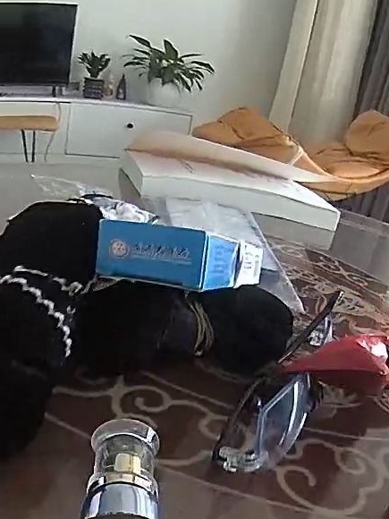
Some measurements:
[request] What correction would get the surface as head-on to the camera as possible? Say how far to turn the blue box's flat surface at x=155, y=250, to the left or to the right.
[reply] turn it 17° right
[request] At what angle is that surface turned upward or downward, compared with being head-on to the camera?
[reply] 3° up
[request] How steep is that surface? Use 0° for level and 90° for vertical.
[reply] 72°
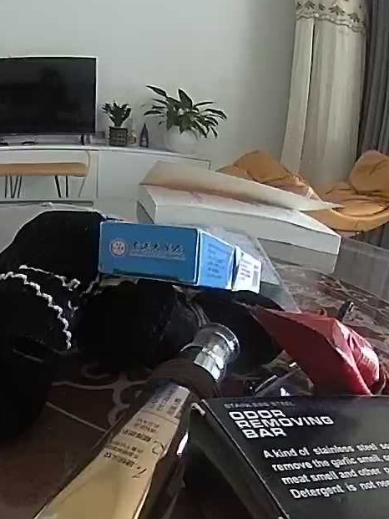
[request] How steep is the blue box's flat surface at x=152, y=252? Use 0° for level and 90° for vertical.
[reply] 74°
